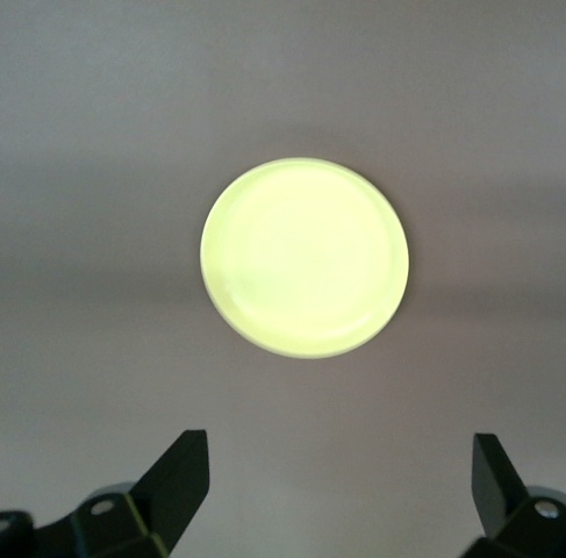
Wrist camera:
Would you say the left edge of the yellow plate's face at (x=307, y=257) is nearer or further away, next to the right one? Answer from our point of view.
Further away
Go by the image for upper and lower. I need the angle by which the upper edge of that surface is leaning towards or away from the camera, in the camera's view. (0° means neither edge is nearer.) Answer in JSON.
{"direction": "towards", "degrees": 18}
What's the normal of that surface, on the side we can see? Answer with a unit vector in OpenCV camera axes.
(-0.19, 0.34, -0.92)
